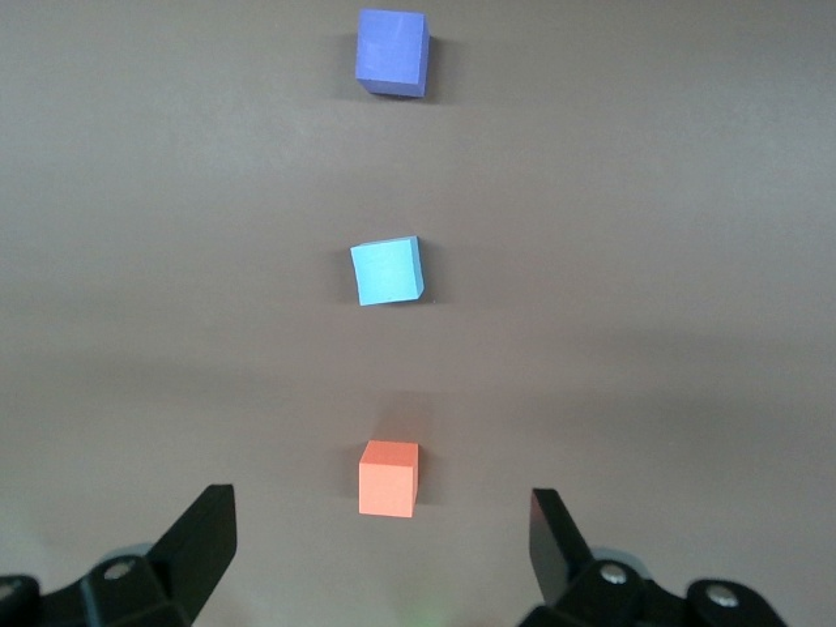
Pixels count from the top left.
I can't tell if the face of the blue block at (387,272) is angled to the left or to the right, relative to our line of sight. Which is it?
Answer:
Left
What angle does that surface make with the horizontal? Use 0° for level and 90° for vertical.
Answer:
3 degrees
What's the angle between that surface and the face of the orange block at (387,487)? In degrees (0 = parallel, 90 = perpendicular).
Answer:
1 degree
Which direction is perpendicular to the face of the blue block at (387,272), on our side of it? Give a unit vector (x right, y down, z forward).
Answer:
x=-0.11, y=0.17, z=-0.98
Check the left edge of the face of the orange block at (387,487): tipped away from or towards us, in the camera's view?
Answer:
Away
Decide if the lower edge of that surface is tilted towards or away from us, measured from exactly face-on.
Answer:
Away
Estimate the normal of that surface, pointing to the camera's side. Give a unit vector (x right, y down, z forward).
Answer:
x=-0.09, y=0.18, z=-0.98
